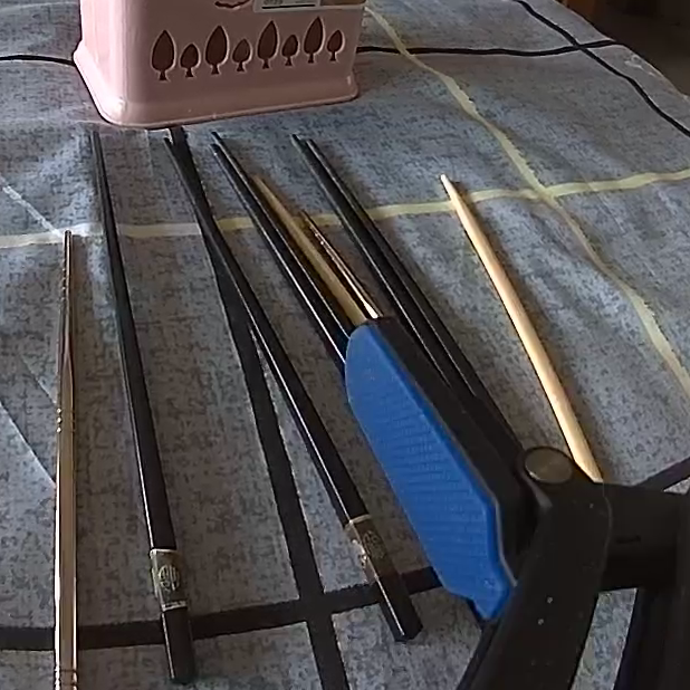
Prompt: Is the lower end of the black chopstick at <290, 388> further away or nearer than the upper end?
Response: nearer

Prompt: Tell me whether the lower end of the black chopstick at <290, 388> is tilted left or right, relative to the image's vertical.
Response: right

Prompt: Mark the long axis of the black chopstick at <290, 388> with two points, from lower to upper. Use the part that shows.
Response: <411, 638> and <160, 135>

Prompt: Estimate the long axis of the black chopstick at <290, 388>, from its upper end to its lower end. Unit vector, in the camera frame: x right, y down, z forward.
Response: x=0.45, y=0.74, z=-0.50

